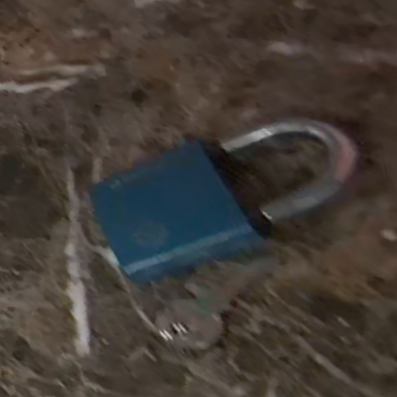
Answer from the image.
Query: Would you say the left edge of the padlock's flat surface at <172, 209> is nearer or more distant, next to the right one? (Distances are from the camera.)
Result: More distant
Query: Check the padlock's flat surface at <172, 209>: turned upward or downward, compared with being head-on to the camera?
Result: Up
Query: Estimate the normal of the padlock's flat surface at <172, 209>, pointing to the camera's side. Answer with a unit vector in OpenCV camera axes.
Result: [-0.37, -0.43, -0.82]
